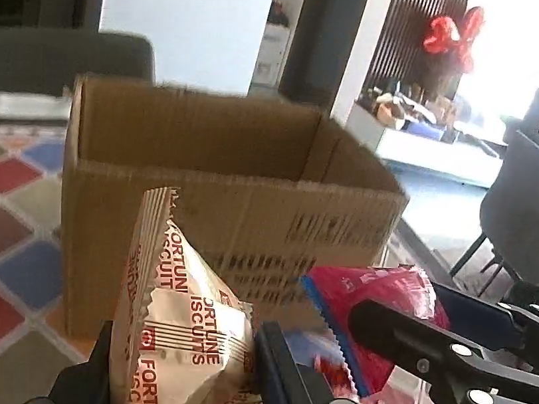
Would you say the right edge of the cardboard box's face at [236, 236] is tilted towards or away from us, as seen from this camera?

Away

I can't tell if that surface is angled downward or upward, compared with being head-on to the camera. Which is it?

Down

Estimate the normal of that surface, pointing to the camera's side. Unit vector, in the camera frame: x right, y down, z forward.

x=0.31, y=0.59, z=-0.74

